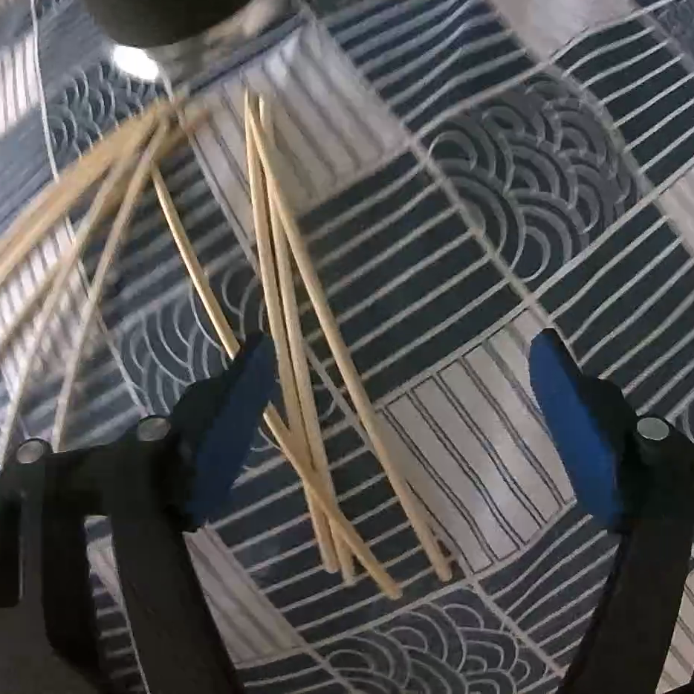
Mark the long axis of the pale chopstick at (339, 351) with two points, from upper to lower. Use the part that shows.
(249, 109) and (449, 580)

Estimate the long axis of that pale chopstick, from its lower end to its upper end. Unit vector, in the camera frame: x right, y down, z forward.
(-0.38, -0.92, 0.07)

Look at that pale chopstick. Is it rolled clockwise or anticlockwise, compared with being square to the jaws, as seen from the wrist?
anticlockwise

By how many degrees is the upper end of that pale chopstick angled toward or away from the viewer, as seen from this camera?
away by 5°

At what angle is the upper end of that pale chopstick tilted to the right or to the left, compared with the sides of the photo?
left by 23°

